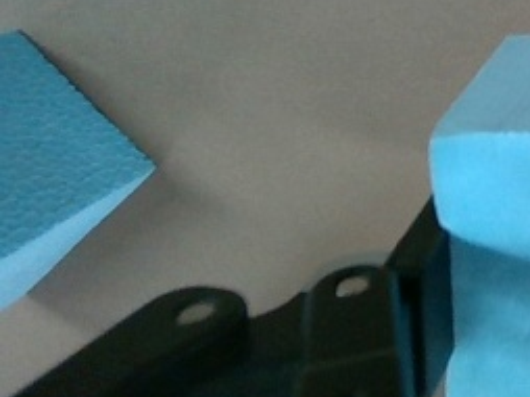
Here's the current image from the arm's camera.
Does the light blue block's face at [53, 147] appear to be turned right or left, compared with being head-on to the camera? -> Right
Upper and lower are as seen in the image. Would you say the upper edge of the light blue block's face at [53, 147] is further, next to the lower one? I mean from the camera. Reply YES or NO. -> YES
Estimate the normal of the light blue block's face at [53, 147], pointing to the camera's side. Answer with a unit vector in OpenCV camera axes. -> [0.57, -0.56, -0.61]
